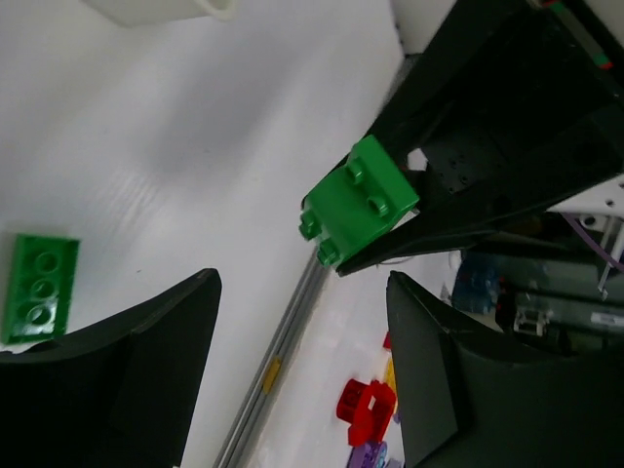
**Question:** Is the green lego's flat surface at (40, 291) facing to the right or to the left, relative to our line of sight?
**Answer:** to the right

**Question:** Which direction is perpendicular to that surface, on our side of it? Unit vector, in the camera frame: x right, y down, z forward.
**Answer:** [0.80, 0.06, -0.60]

